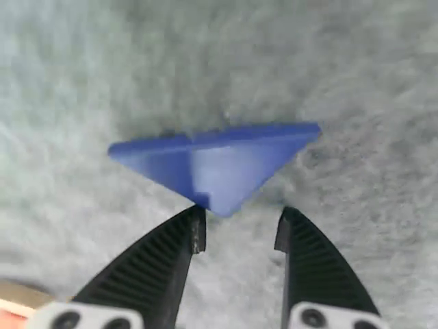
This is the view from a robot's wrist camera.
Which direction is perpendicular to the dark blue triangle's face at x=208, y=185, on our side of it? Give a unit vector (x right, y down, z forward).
[0.00, 0.59, -0.81]

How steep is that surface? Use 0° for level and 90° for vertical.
1 deg

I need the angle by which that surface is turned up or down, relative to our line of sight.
Down by 40 deg

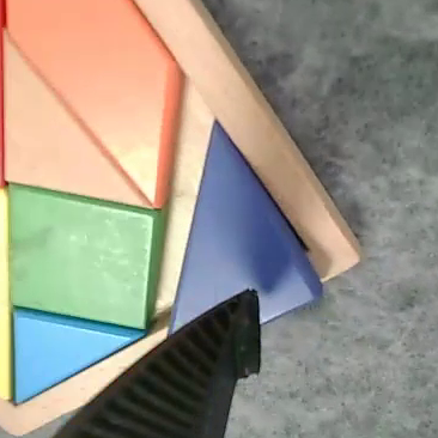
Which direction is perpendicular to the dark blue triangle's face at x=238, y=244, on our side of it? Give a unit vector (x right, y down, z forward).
[-0.27, 0.33, -0.91]

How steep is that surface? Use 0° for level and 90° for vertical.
10 deg

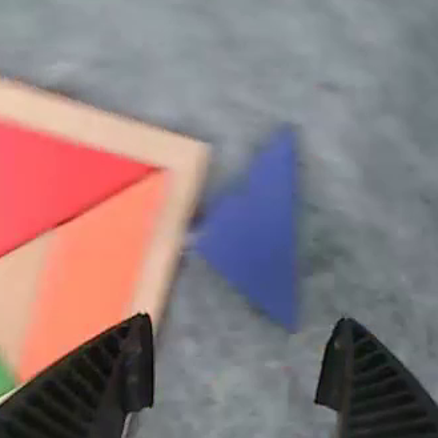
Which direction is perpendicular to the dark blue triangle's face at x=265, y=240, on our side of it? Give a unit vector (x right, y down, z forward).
[0.28, 0.12, -0.95]

